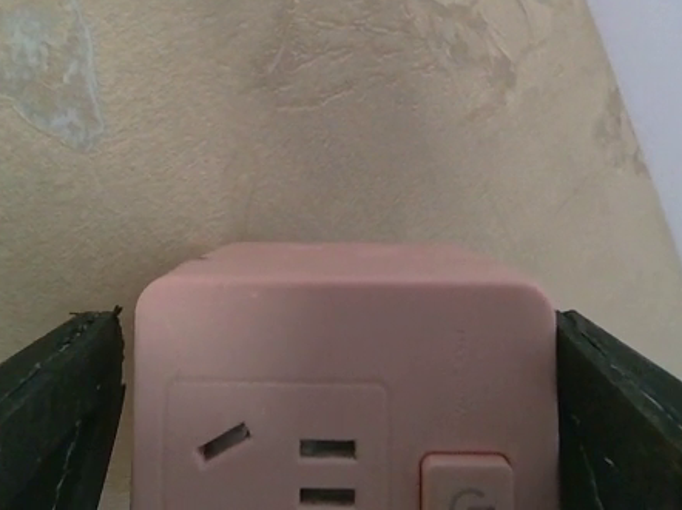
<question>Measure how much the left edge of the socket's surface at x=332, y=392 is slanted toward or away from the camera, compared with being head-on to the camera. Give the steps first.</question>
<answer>Normal (right, down, forward): (0.04, 0.09, -1.00)
Result: 2 deg toward</answer>
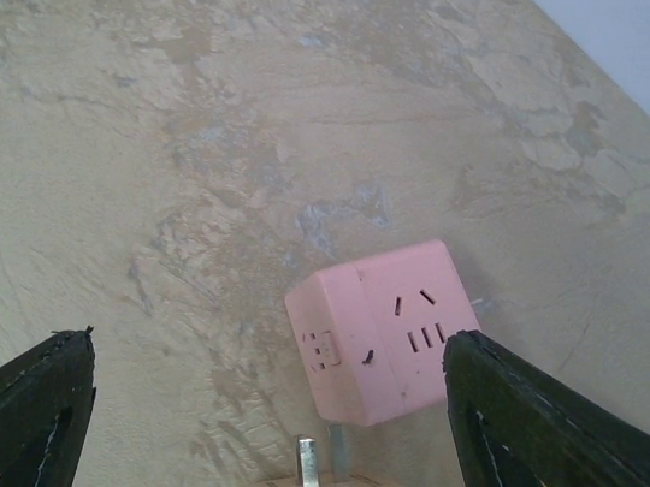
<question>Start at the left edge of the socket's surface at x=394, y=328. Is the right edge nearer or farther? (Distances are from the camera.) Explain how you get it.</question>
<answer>Normal (right, down, forward): (0.30, -0.29, -0.91)
Result: Farther</answer>
